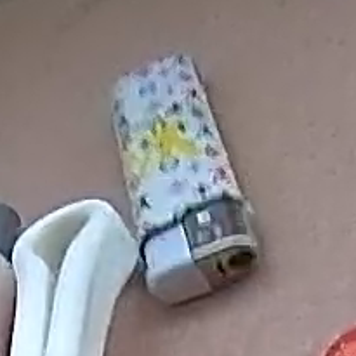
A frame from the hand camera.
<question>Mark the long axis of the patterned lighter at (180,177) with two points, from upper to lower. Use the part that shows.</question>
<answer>(150,58) and (208,297)</answer>
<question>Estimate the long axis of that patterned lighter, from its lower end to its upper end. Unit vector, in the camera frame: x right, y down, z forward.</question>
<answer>x=-0.13, y=-0.59, z=0.80</answer>
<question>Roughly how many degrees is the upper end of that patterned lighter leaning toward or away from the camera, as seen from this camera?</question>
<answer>away by 54 degrees</answer>
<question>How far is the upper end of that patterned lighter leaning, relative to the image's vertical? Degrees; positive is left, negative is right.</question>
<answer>14</answer>
